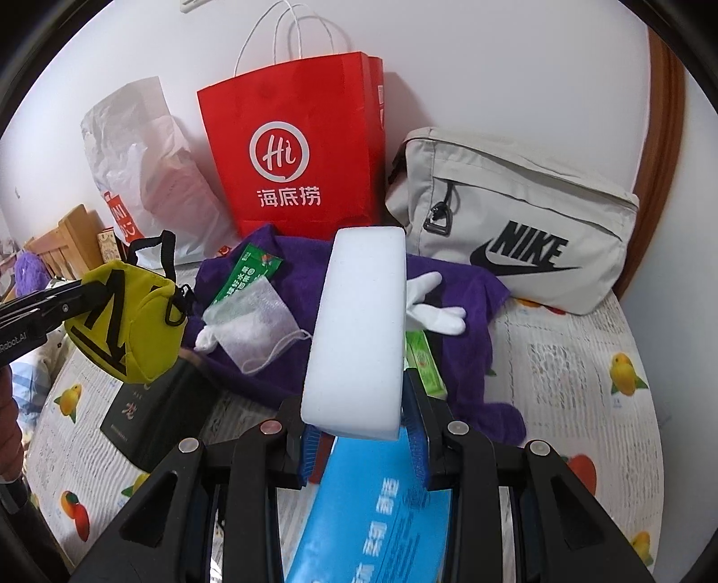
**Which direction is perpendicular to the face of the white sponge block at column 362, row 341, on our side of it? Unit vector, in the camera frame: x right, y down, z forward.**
(-0.15, -0.51, -0.85)

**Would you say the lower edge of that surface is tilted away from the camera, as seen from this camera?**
no

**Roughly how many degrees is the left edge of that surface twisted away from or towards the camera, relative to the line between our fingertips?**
8° away from the camera

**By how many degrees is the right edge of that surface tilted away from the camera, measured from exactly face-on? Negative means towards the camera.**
-9

